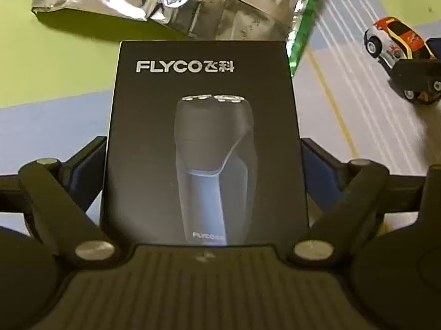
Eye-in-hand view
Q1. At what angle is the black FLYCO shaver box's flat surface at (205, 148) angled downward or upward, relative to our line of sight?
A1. upward by 21°

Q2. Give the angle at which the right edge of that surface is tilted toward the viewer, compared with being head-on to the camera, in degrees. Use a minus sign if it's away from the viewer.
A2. 0

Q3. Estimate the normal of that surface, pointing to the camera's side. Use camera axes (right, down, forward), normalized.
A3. [0.03, -0.32, -0.95]

